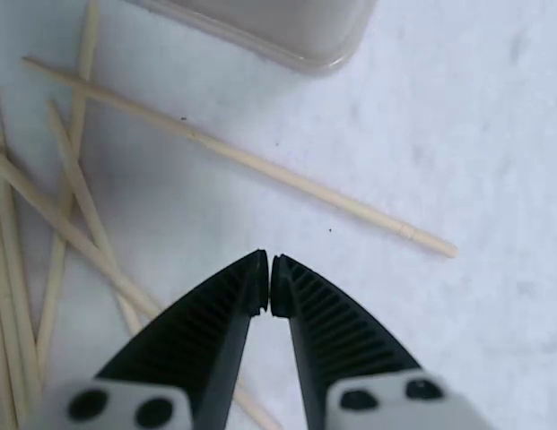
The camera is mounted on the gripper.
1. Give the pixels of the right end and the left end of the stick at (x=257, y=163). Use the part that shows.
(x=457, y=253) and (x=22, y=59)
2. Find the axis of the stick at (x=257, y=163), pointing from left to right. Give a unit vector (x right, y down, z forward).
x=0.91, y=0.41, z=-0.06
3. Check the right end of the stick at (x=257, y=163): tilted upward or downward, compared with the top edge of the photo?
Down.
